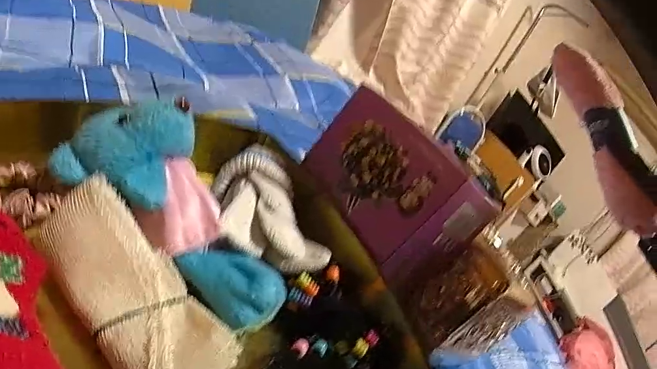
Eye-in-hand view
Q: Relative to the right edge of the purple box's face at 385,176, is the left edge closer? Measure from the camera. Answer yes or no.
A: no
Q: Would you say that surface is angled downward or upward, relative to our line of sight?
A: upward
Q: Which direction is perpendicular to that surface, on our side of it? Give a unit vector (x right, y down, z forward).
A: [-0.61, -0.28, -0.74]
